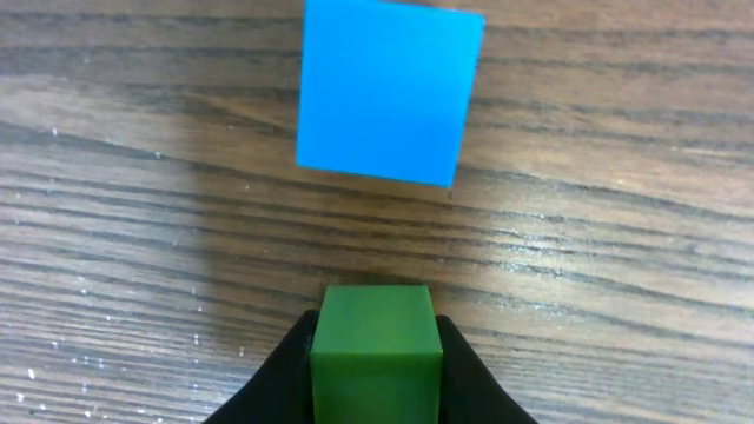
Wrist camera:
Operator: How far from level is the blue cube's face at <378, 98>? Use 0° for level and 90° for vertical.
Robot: 3°
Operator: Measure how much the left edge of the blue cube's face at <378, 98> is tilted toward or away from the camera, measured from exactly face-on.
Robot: Away from the camera by 3°
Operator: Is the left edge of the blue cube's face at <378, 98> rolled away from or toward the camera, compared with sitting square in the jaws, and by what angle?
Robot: Away from the camera by 3°
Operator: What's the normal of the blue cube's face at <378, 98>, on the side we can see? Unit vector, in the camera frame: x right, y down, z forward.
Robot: x=-0.06, y=0.26, z=-0.96
